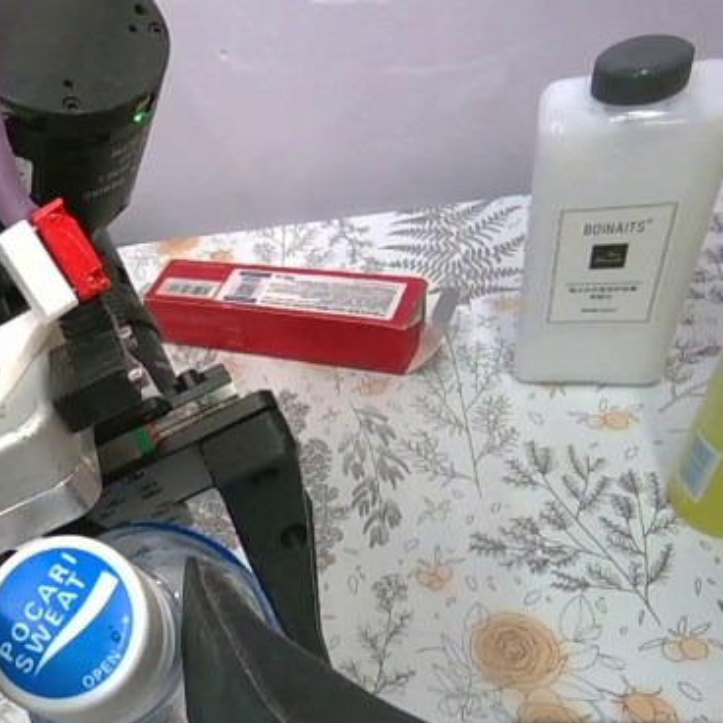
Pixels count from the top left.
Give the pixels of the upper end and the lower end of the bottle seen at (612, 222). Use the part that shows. (641, 36) and (589, 385)
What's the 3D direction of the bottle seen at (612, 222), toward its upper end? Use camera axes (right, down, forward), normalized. (-0.11, -0.76, -0.64)
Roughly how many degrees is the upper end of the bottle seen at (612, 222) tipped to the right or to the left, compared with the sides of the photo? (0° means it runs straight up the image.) Right by 8 degrees
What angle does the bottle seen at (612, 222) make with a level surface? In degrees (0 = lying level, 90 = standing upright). 87 degrees
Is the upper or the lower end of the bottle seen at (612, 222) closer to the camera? Upper
